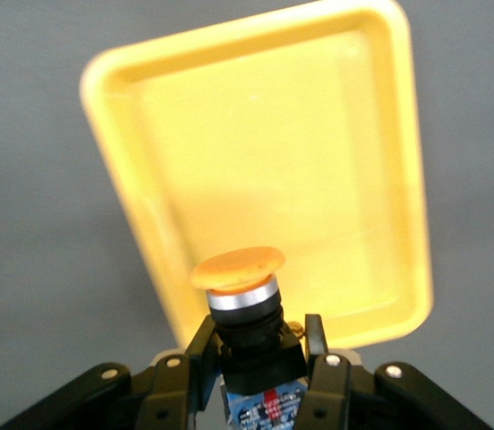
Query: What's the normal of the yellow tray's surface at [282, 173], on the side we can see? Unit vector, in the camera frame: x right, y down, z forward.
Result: [-0.02, 0.34, -0.94]
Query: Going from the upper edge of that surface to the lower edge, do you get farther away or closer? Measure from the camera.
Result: Farther away.
